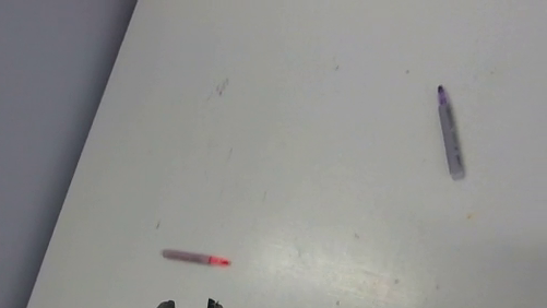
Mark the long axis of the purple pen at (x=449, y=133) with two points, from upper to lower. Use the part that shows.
(x=440, y=85) and (x=458, y=179)

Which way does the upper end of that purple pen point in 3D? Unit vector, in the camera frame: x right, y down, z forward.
[-0.08, -0.89, 0.45]

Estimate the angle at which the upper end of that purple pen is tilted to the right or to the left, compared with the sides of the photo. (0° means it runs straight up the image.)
To the left by 11°.

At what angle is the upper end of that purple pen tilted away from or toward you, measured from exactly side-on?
Away from me by 26°.

